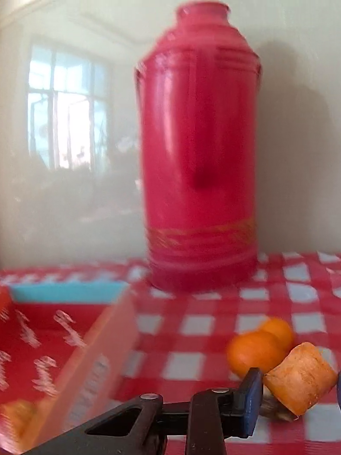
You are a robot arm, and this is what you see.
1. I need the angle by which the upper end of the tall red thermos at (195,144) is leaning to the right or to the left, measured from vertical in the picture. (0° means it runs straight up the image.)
Left by 1°
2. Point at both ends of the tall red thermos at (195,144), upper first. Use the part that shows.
(199,1) and (206,290)
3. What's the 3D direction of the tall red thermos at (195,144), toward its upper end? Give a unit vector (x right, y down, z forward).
[-0.13, -0.94, -0.31]
